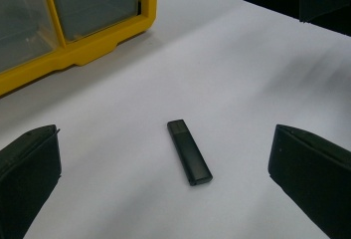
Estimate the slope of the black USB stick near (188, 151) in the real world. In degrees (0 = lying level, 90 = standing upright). 1 deg
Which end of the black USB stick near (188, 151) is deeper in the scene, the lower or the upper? upper
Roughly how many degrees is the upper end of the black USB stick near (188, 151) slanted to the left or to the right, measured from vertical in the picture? 23 deg left
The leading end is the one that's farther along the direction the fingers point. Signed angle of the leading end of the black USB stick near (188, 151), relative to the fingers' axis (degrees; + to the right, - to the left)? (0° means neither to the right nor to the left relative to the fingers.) -16
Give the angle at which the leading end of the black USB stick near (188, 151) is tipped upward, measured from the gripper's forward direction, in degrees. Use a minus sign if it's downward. 33
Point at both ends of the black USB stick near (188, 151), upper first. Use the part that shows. (174, 119) and (202, 184)
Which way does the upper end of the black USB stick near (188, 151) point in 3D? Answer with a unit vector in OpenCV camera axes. x=-0.32, y=-0.75, z=0.58
